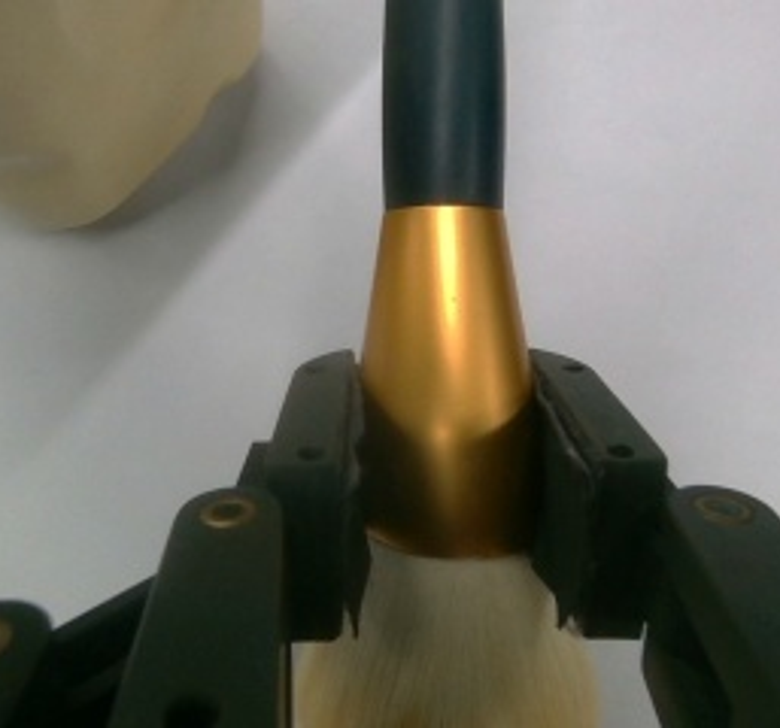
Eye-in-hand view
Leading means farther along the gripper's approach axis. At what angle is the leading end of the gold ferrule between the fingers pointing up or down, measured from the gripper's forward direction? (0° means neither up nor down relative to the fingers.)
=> 73 deg up
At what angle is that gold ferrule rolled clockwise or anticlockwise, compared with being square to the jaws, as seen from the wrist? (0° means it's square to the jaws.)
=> 0 deg
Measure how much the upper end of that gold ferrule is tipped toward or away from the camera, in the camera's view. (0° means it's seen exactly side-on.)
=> 2 deg toward
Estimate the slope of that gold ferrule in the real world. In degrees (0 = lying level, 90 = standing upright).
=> 11 deg
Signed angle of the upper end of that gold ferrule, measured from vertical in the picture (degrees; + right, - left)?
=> 0
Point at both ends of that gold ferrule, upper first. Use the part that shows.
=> (445, 207) and (447, 557)
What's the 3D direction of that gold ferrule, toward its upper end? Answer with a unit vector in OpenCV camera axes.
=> [-0.01, -1.00, -0.01]
